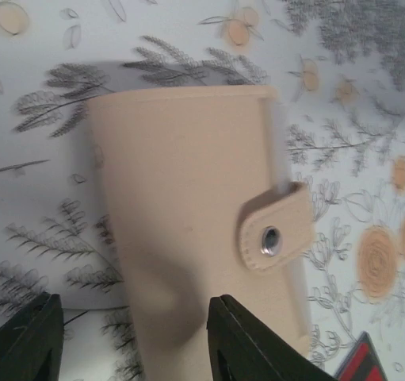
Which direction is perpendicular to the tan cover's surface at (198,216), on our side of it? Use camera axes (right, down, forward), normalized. [0.59, -0.01, -0.81]
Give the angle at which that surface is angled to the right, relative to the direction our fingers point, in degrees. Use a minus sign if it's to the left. 28
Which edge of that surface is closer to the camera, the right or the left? Left
